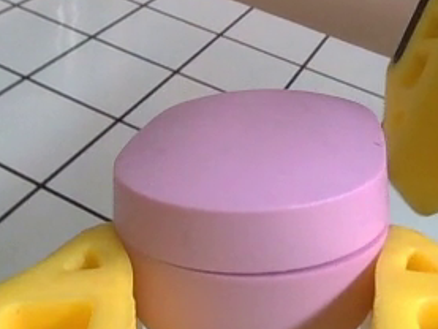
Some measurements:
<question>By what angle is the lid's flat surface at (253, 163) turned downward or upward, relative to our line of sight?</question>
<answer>up by 62°</answer>
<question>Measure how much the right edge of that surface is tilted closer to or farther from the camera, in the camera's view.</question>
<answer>closer by 4°</answer>
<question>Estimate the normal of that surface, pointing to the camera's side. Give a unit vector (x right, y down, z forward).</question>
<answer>(-0.05, -0.88, -0.47)</answer>
